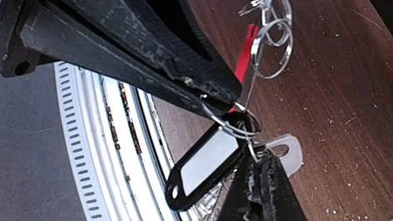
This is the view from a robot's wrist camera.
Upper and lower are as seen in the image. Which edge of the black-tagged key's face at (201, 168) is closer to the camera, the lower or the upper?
Lower.

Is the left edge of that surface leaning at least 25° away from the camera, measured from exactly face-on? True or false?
True.

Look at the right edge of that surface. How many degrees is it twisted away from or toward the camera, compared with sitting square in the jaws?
Toward by 36°.

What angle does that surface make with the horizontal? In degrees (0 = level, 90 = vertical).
42°.

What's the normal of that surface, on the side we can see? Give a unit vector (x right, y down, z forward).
(-0.72, -0.40, -0.57)

